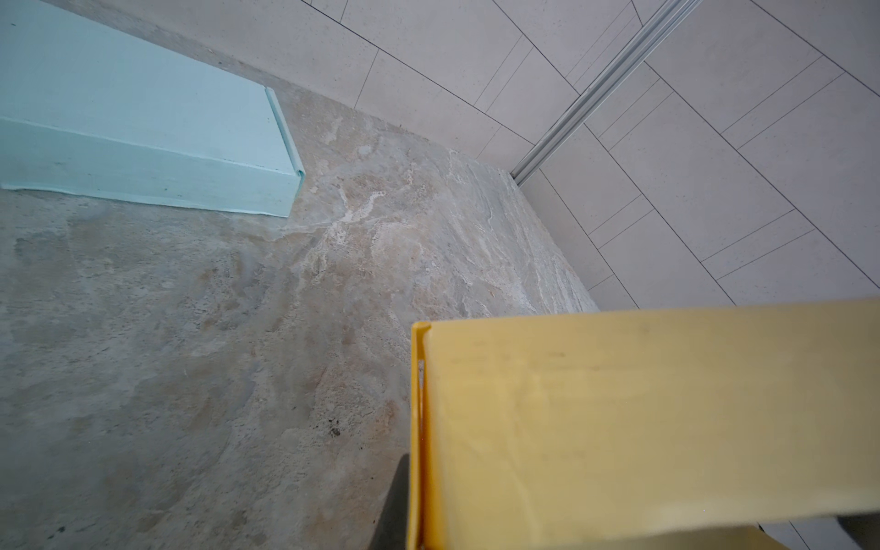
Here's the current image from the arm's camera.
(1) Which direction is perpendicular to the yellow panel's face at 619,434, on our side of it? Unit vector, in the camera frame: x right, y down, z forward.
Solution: (0.05, -0.62, -0.78)
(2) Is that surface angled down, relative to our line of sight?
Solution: No
